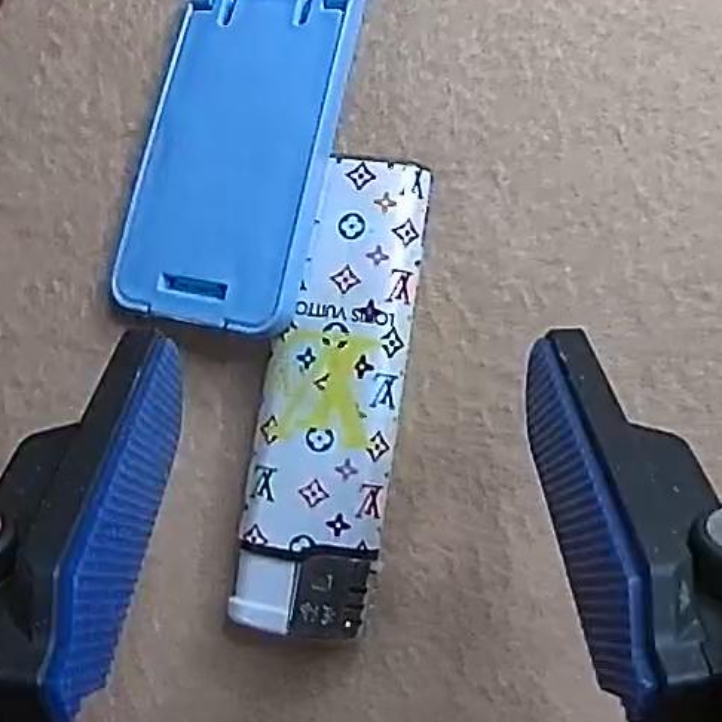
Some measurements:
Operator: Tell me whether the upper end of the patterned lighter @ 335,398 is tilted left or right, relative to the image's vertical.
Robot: right
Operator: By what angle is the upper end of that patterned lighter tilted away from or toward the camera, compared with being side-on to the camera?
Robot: 1 degree away
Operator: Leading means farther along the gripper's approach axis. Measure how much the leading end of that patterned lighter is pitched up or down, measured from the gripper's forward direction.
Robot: 57 degrees up
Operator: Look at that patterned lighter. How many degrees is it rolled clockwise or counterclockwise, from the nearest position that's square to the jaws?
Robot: 12 degrees clockwise
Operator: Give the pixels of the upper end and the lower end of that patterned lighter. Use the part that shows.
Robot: 377,157 and 291,637
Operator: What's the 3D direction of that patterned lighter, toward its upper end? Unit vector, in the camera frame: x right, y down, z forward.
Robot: x=0.17, y=-0.98, z=0.06
